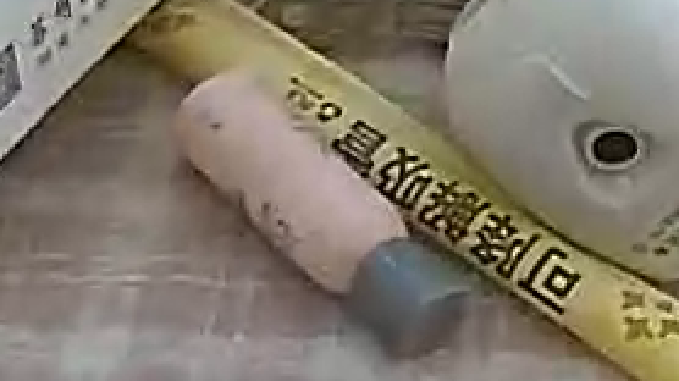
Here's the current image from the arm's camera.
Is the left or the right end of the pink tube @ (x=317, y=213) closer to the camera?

the right end

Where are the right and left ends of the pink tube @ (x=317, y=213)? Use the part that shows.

(x=447, y=336) and (x=188, y=93)

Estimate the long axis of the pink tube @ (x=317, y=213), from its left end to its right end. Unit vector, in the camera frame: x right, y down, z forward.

(0.64, 0.60, -0.48)

